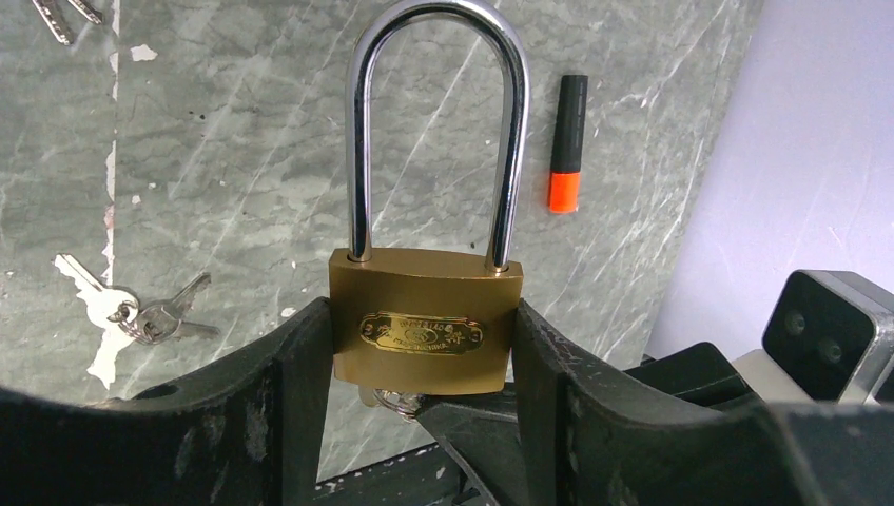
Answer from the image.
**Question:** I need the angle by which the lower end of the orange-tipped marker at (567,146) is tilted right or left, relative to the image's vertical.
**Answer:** left by 5°

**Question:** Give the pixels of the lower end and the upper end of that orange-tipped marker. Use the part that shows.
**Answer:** (561,213) and (574,75)

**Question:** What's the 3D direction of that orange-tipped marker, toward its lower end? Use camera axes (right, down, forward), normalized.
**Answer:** (-0.02, 0.95, 0.31)

